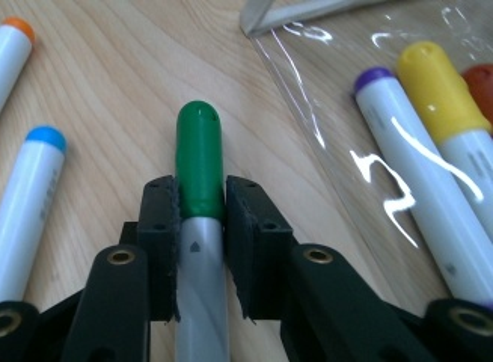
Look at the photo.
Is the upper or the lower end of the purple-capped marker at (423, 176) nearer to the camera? the lower end
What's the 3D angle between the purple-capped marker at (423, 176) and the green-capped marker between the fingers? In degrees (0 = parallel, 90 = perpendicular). 4°
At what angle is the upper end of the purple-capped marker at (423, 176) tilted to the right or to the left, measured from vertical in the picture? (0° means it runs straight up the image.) 27° to the left
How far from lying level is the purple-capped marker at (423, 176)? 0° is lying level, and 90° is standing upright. 1°
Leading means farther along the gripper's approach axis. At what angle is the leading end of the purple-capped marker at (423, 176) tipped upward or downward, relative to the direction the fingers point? 45° upward
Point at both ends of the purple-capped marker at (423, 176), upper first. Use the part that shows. (370, 68) and (488, 303)
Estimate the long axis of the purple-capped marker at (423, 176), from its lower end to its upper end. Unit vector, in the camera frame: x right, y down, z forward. [-0.18, -0.88, 0.43]
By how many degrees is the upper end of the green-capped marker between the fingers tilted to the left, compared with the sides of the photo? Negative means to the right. 4
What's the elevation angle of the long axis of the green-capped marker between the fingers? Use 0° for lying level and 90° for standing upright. 1°
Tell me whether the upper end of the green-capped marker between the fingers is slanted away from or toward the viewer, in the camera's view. away from the viewer
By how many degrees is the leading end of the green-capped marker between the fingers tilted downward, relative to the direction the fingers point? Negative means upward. -44
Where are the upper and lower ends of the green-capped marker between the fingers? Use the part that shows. (194, 101) and (202, 220)
